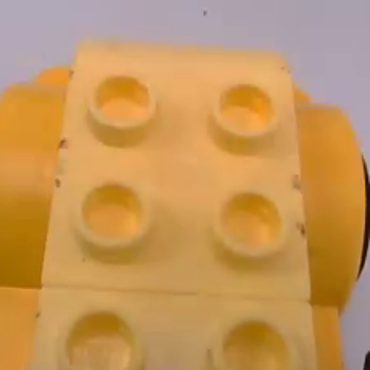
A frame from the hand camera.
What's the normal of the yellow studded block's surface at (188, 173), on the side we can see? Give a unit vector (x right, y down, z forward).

[0.12, -0.38, -0.92]

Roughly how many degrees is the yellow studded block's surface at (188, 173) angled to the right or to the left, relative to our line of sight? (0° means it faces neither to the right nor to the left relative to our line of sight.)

8° right

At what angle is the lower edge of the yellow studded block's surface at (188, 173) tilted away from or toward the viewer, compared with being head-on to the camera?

24° toward

